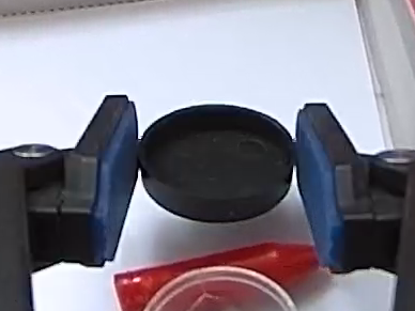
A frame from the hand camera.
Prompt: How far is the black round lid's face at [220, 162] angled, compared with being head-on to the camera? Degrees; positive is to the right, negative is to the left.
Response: -1

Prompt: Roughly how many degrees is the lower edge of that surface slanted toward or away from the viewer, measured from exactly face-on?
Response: Toward the viewer by 7°.

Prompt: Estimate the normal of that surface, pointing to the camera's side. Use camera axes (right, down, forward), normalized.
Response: (-0.04, -0.13, -0.99)

